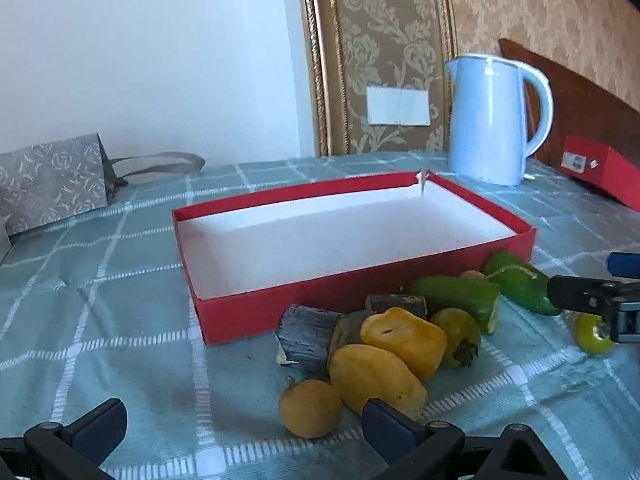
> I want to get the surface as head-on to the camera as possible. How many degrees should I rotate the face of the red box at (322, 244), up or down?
Turn it 63° down.
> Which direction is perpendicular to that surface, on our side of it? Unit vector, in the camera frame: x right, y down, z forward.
[0.00, -0.90, -0.44]
